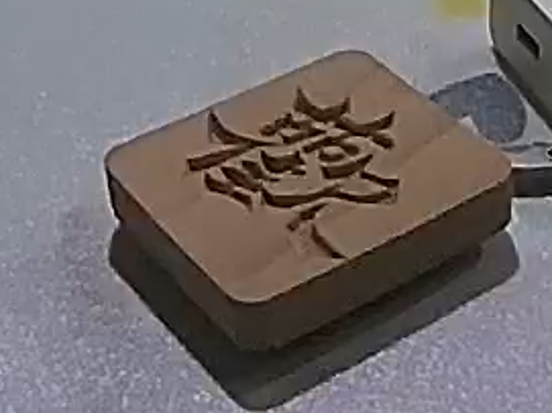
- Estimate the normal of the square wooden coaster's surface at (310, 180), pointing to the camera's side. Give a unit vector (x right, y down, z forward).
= (-0.06, -0.75, -0.66)
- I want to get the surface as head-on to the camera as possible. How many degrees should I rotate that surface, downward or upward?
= turn it 50° down
